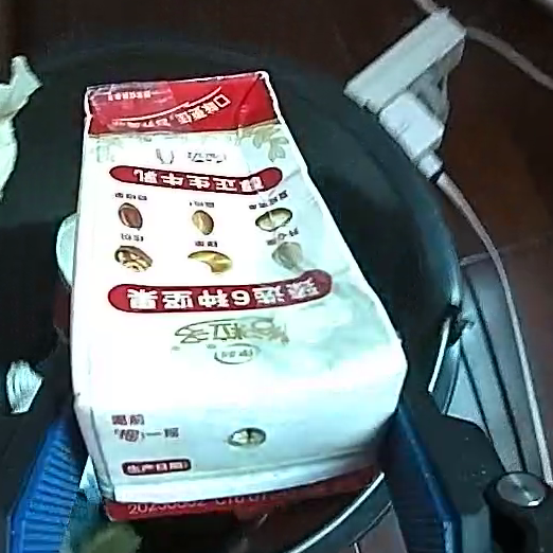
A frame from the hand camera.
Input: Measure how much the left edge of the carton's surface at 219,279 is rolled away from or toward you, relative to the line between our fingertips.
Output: toward by 1 degree
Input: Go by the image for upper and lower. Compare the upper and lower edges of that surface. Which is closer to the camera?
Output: lower
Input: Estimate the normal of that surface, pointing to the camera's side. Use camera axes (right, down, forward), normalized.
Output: [0.06, -0.76, -0.65]
